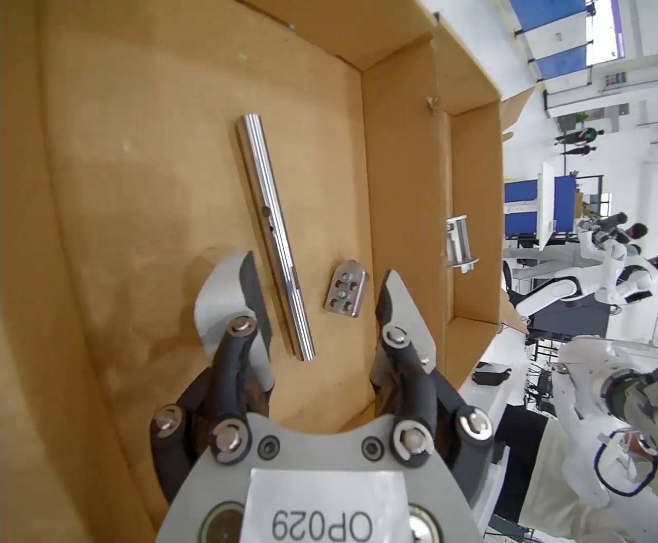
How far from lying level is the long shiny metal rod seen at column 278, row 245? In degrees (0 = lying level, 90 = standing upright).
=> 2 degrees
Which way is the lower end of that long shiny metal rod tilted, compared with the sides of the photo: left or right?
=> Right
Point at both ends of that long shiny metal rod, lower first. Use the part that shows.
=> column 307, row 361 and column 246, row 114
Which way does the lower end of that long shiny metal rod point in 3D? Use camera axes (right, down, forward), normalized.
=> [0.19, 0.95, 0.24]
